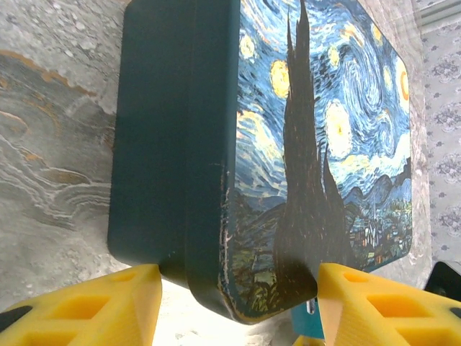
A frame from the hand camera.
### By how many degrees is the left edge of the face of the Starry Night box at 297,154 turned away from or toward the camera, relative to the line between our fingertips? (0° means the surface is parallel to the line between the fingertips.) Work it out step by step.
Normal (right, down, forward): (0.70, -0.02, -0.71)
Line between the fingertips: (1.00, 0.00, -0.01)
Result: toward the camera by 46°

